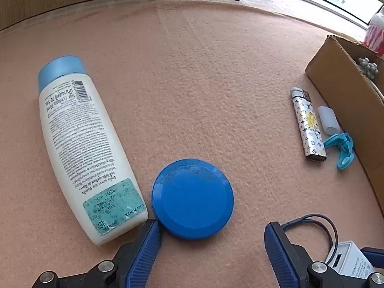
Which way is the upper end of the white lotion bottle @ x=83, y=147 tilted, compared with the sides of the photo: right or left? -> left
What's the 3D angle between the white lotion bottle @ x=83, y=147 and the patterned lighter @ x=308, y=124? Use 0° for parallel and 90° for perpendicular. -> 35 deg
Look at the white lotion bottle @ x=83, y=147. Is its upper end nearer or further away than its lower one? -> further away
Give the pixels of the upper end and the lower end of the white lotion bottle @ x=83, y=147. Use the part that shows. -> x=58, y=57 and x=123, y=233
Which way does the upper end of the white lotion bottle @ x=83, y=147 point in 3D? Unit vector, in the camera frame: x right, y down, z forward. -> [-0.51, -0.81, 0.29]
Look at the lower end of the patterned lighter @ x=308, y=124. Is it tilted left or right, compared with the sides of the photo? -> right
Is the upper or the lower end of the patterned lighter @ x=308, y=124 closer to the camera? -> the lower end
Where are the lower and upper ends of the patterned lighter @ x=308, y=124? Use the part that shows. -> x=317, y=162 and x=296, y=86
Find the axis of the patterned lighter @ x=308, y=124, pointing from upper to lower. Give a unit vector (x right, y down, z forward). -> [-0.05, 0.86, -0.51]
